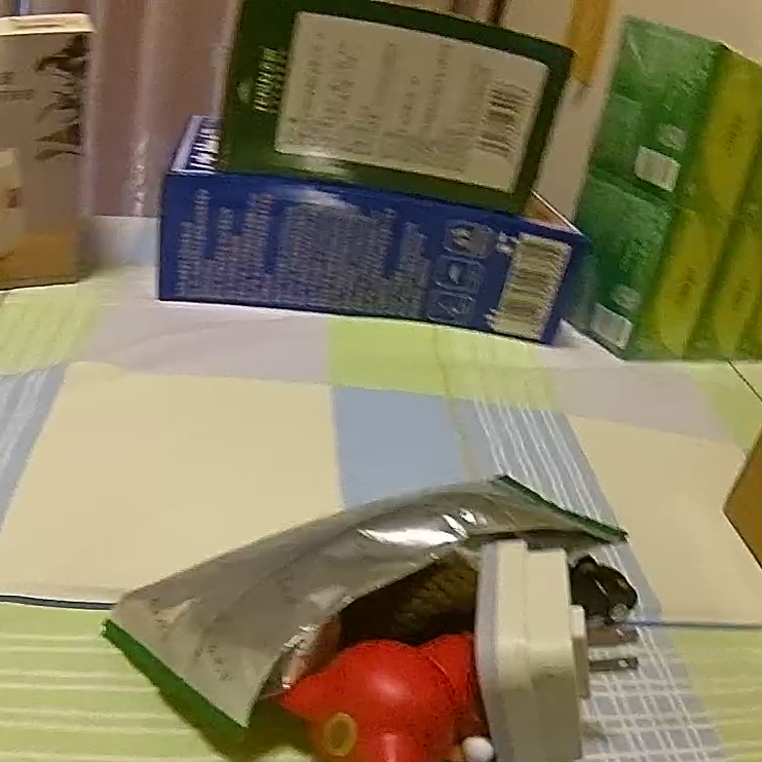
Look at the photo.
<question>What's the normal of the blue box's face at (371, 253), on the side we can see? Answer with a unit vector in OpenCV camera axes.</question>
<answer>x=0.16, y=0.47, z=-0.87</answer>
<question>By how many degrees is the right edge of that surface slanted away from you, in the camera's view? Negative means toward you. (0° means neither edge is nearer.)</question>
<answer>9</answer>
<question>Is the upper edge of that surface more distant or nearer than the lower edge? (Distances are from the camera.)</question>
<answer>Nearer.</answer>
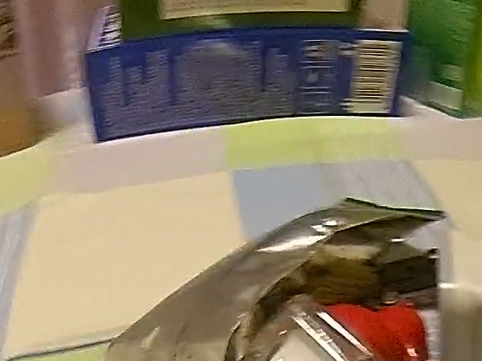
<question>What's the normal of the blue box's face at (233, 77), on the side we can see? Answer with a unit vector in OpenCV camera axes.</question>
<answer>x=0.17, y=0.41, z=-0.89</answer>
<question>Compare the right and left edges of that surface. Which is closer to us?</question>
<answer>The left edge.</answer>
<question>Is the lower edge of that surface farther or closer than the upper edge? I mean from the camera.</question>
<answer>Farther.</answer>
